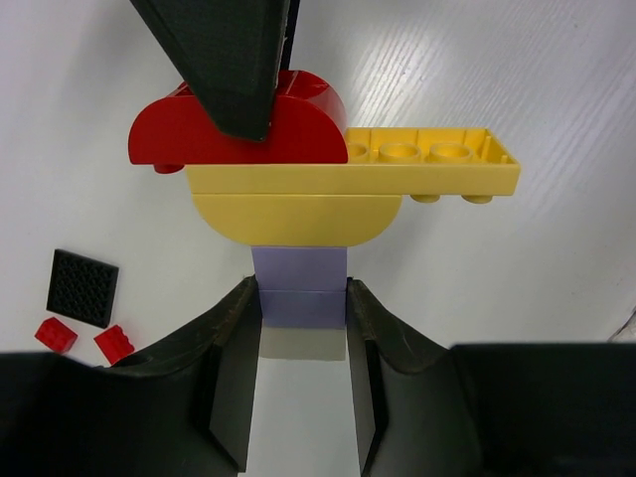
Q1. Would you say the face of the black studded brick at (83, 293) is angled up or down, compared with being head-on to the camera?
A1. down

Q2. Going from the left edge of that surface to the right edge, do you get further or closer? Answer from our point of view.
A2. closer

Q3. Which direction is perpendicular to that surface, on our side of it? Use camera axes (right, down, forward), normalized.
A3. x=-0.14, y=0.13, z=-0.98

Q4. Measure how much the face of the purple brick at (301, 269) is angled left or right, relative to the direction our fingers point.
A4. 3° left

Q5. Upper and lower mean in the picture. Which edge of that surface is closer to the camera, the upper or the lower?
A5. upper

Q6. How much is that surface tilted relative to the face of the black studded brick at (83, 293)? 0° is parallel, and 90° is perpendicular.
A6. 24°

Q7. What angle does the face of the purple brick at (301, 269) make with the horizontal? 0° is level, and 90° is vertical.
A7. 23°

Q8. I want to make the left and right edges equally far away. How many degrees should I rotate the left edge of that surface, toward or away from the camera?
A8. turn it 6° toward the camera

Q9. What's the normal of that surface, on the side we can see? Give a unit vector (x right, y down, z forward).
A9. x=-0.05, y=0.52, z=-0.86

